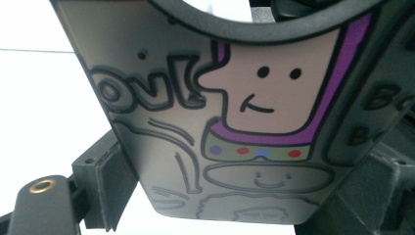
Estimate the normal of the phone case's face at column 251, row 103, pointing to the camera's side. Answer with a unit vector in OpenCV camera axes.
x=-0.09, y=0.67, z=-0.74
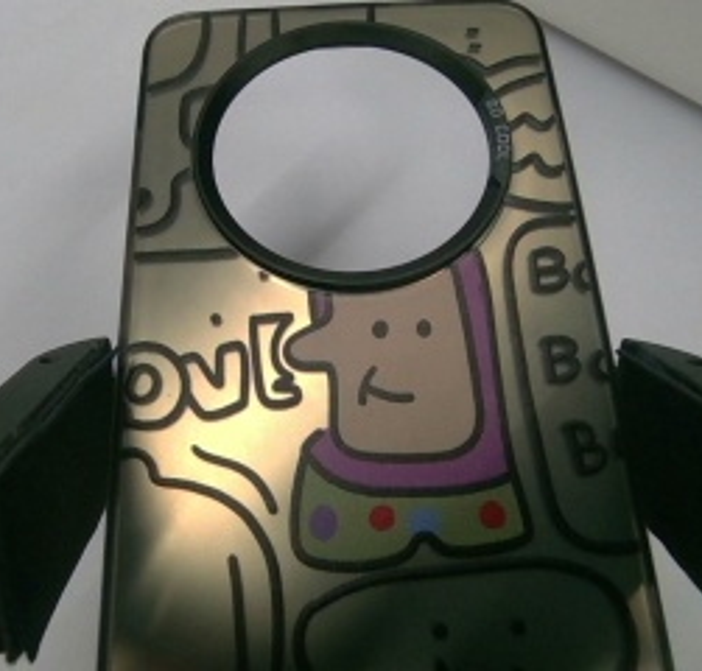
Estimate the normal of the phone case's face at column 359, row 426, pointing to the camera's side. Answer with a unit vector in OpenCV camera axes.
x=0.05, y=-0.33, z=-0.94
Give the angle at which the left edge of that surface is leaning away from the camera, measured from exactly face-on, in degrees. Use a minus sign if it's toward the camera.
-4
